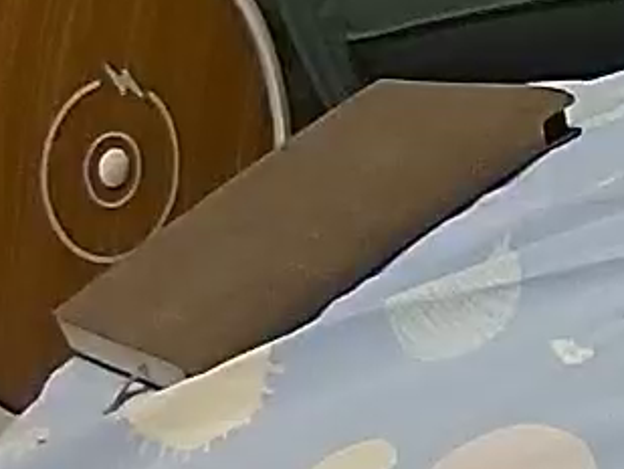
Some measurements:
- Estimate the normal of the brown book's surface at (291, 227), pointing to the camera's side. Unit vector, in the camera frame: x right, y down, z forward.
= [-0.36, -0.85, -0.38]
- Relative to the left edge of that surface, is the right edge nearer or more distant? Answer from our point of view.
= Nearer.
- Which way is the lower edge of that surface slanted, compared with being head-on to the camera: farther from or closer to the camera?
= Closer.
